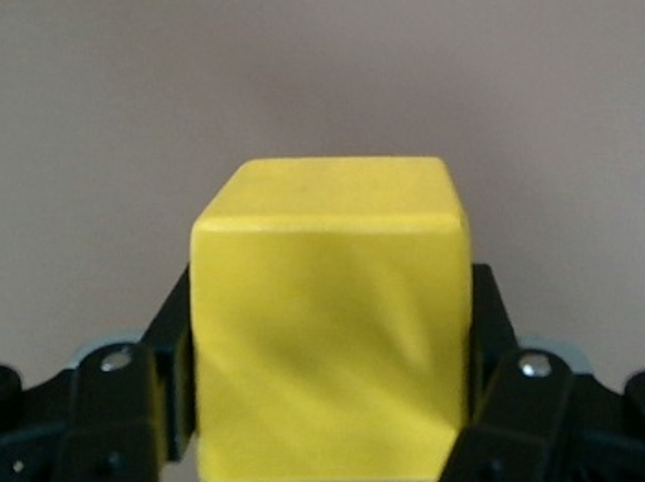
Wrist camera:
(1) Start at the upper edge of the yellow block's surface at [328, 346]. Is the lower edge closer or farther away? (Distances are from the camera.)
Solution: Farther away.
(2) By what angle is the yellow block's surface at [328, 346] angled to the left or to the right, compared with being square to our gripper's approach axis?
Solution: 1 degree to the right.
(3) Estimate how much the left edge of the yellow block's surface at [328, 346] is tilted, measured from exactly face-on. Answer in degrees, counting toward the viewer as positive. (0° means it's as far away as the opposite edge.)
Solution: -4
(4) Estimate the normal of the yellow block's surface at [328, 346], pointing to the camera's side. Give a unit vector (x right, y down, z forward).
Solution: (-0.07, 0.25, -0.97)
